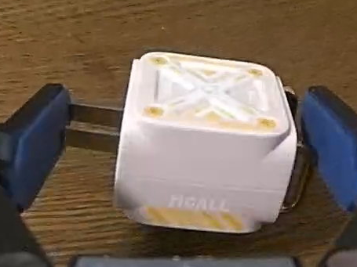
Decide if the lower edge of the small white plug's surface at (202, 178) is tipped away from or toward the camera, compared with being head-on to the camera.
away

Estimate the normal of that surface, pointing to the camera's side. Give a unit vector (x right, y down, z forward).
(-0.08, 0.41, -0.91)

